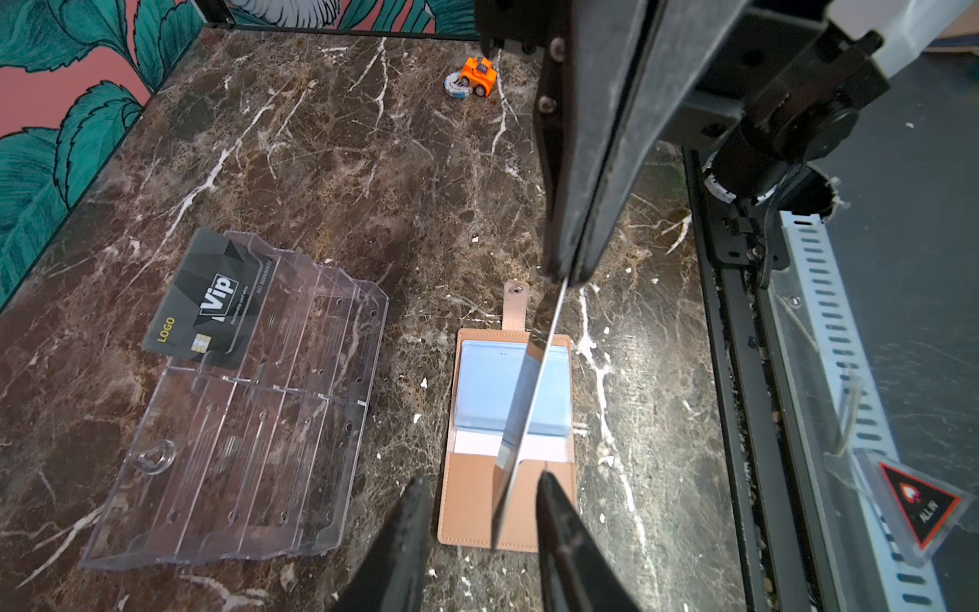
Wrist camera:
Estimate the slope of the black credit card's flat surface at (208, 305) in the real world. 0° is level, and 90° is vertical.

53°

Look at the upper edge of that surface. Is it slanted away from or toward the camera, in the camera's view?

away from the camera

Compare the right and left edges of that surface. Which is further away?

the right edge

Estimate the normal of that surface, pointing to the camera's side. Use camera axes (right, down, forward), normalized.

x=0.79, y=-0.19, z=-0.59

